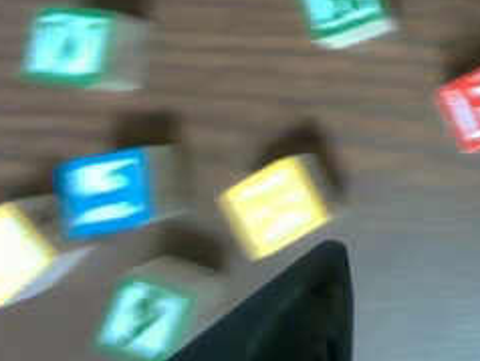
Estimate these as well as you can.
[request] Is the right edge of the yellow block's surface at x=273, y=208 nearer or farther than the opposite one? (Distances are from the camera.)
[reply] Nearer
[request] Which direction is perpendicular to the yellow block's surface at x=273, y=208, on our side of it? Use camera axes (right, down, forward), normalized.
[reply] (-0.34, 0.10, -0.94)
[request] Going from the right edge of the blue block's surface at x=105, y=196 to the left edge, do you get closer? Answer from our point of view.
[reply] No
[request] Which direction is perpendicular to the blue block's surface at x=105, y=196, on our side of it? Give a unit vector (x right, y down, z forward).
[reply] (-0.33, 0.08, -0.94)
